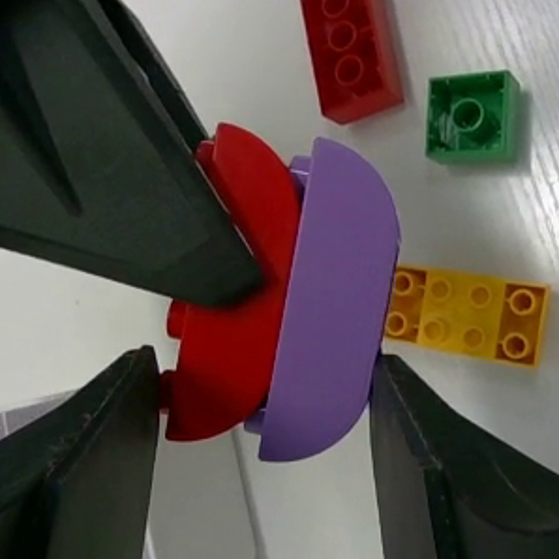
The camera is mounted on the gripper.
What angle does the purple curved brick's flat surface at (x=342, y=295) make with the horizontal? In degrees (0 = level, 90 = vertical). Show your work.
Normal (right, down, forward): (-0.02, 0.15, -0.99)
Up: (-0.53, -0.07, -0.84)
Result: 34 degrees
